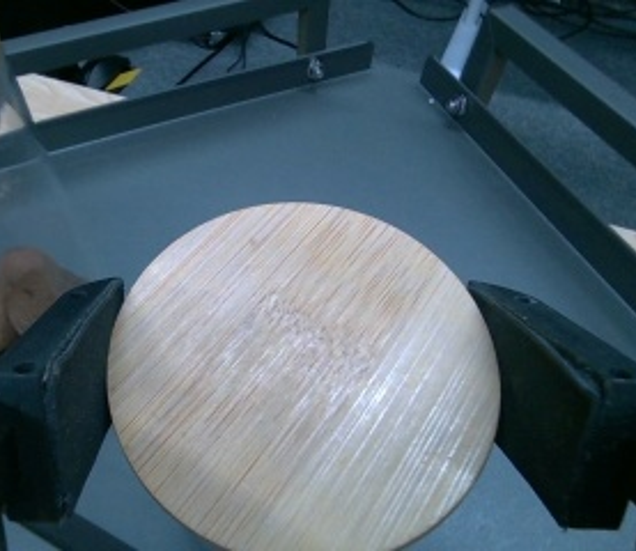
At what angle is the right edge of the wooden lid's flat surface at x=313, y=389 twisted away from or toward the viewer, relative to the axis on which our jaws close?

Toward the viewer by 2°.

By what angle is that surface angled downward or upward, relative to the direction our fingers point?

Upward by 44°.

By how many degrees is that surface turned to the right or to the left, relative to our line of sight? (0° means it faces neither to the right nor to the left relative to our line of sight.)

To the right by 6°.

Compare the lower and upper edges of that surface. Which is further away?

The upper edge.

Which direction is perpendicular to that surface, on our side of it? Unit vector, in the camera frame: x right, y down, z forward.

x=0.11, y=-0.46, z=-0.88

